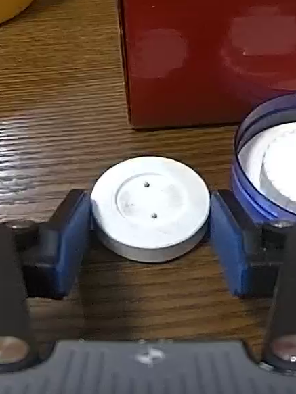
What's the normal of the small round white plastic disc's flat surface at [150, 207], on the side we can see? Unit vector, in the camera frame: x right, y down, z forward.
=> x=0.01, y=-0.43, z=-0.90
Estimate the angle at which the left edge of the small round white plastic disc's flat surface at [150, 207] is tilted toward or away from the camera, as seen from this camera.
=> Toward the camera by 1 degree
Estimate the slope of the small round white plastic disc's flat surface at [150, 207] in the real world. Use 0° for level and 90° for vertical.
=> 14 degrees
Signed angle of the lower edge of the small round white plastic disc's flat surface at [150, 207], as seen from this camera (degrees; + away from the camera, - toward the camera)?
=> -24
